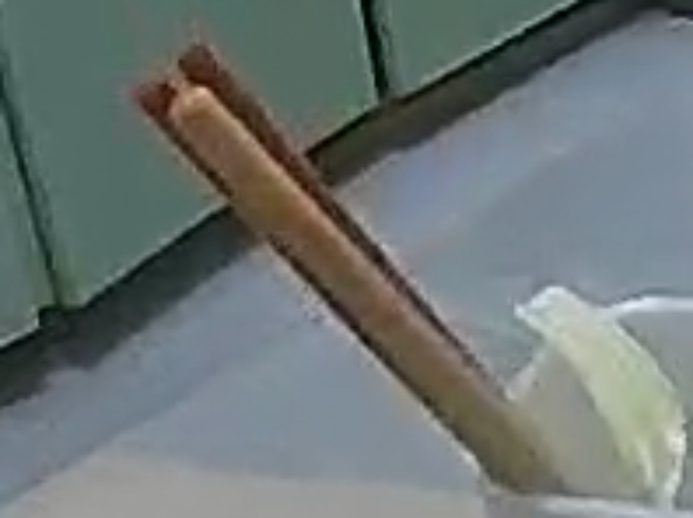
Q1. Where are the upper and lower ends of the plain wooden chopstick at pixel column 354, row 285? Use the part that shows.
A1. column 155, row 72 and column 556, row 496

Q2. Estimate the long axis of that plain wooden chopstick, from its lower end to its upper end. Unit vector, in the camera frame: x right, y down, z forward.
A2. (-0.59, -0.63, -0.51)

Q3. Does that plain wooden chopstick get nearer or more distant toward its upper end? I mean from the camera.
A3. nearer

